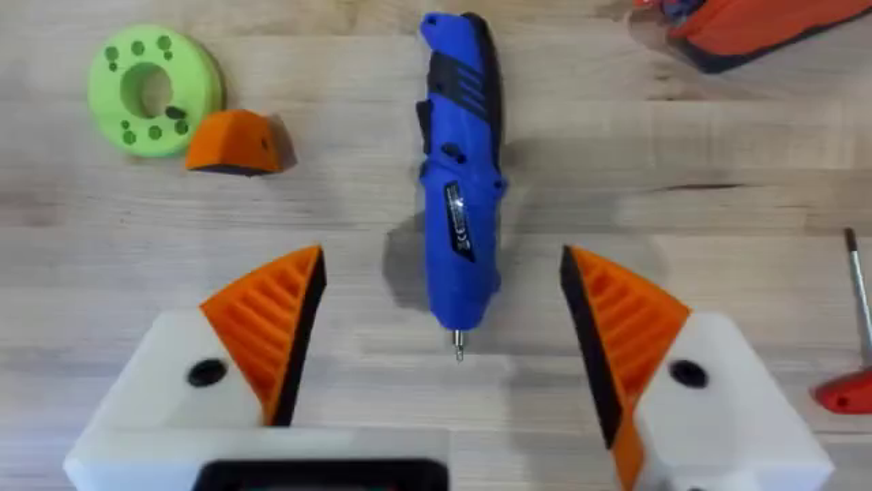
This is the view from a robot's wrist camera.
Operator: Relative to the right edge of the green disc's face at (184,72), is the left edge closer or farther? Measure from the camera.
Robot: Farther.
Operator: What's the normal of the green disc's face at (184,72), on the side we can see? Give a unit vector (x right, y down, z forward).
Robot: x=-0.09, y=0.11, z=-0.99
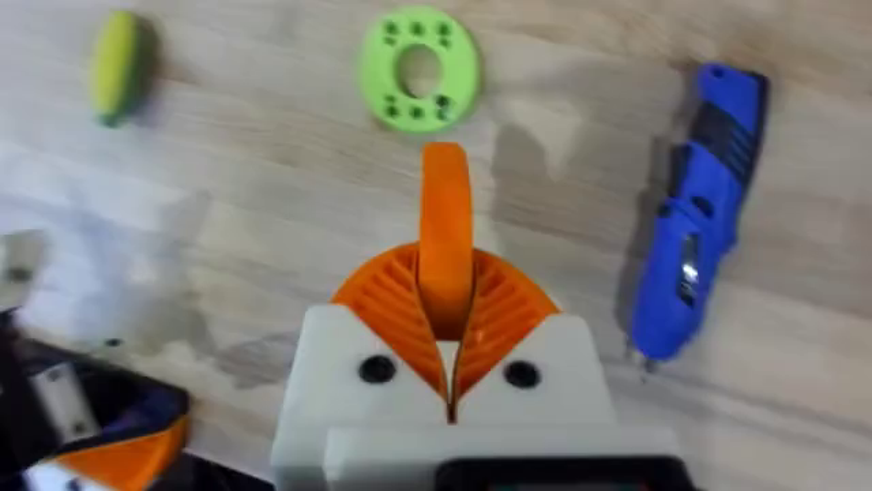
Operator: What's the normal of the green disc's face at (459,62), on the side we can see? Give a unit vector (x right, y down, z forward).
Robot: x=-0.20, y=0.25, z=-0.95
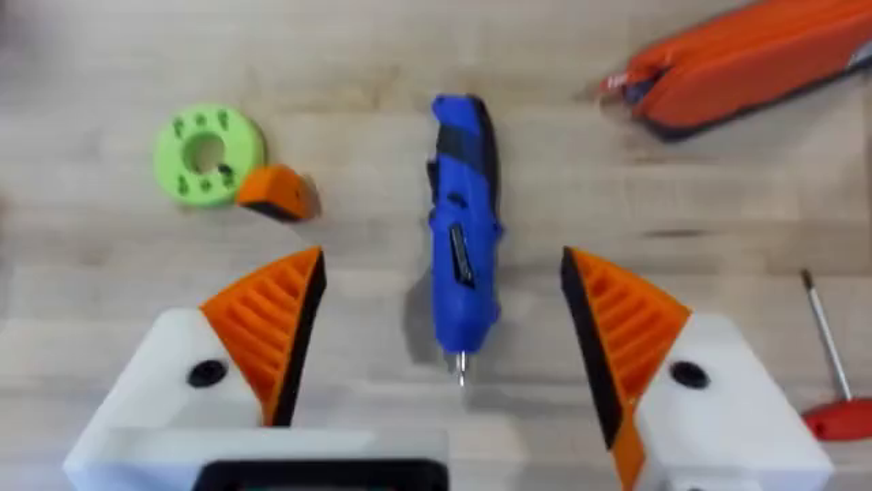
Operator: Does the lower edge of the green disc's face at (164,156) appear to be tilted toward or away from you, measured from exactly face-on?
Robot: Toward me.
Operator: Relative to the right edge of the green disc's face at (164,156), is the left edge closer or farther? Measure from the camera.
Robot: Farther.
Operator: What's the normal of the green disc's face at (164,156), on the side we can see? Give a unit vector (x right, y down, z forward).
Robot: x=-0.10, y=-0.13, z=-0.99
